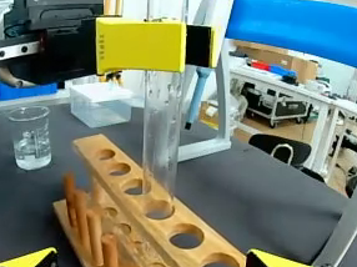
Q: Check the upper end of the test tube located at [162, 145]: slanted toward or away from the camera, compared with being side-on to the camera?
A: Toward the camera
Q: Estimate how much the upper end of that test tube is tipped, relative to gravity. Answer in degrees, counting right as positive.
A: -2
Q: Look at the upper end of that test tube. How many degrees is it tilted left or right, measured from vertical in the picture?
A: 3° right
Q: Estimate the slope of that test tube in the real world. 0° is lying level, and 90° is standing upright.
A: 87°
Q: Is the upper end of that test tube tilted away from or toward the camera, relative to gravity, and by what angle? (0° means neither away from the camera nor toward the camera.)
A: 2° toward the camera
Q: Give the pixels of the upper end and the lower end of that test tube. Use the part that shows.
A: [166, 72] and [157, 219]
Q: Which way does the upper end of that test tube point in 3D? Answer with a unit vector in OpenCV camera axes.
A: [0.08, -0.92, -0.38]
